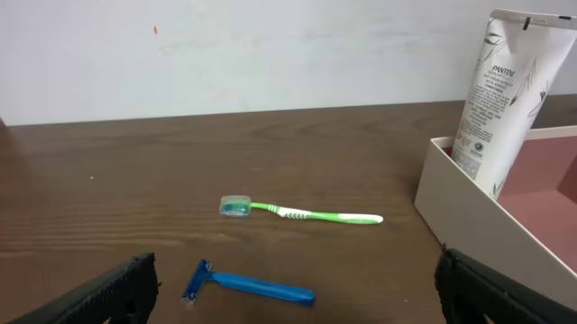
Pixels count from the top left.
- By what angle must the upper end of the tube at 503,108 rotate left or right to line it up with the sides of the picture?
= Turn it 21 deg left.
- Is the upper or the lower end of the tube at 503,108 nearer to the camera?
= The upper end.
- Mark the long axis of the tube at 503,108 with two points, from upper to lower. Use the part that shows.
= 541,8 and 471,192
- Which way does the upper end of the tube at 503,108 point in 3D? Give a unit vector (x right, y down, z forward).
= x=0.04, y=-0.90, z=-0.44
